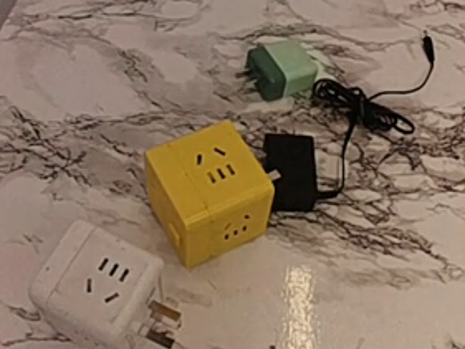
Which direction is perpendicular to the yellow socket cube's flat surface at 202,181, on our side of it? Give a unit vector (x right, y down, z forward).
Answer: x=0.08, y=-0.52, z=-0.85
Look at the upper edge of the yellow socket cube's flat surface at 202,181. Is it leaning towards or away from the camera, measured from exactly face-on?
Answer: Away
